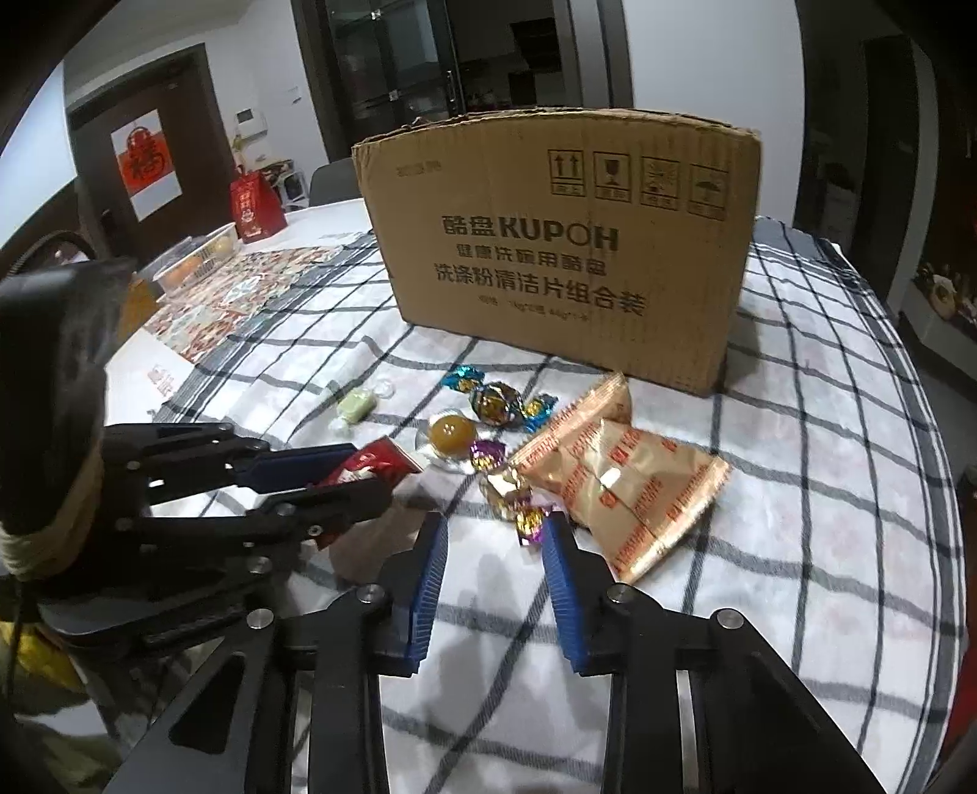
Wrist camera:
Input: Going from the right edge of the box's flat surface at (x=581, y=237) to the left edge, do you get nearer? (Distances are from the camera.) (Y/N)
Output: N
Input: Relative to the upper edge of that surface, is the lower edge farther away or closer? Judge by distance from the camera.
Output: Farther away
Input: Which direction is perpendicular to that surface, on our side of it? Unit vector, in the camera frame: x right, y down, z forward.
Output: (-0.49, 0.68, -0.55)
